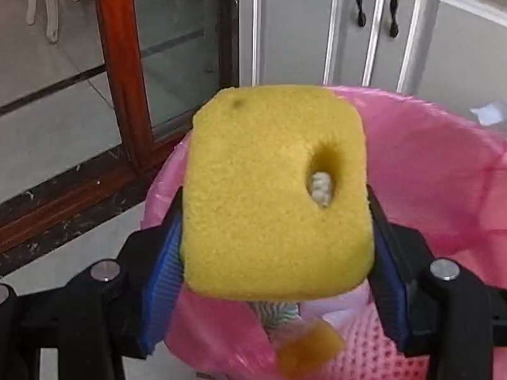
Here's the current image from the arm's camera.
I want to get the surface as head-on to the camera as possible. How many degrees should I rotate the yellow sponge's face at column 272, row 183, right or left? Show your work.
Normal (right, down, forward): (-0.07, -0.41, -0.91)
Result: Turn it 2 degrees right

